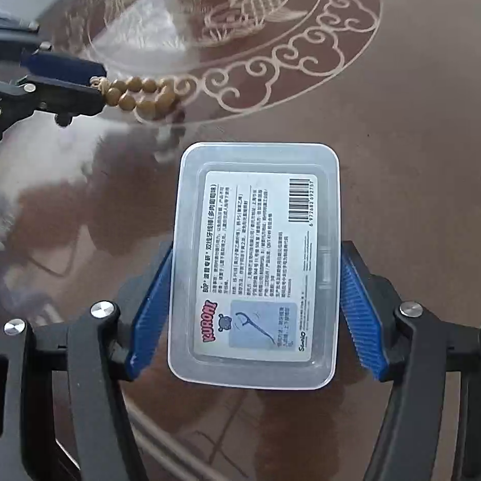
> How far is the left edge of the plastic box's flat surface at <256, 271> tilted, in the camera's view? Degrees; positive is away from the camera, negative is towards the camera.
4
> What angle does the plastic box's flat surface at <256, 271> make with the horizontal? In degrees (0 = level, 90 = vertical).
8°
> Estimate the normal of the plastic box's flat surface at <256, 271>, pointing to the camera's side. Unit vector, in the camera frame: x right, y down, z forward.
x=-0.11, y=-0.10, z=-0.99
